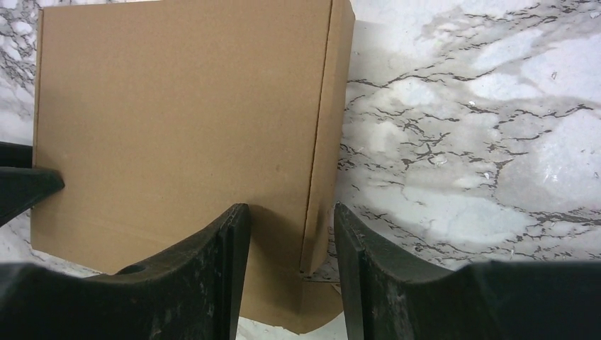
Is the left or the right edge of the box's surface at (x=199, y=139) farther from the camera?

Left

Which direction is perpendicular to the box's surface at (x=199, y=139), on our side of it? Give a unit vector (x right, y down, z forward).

[-0.33, 0.04, -0.94]

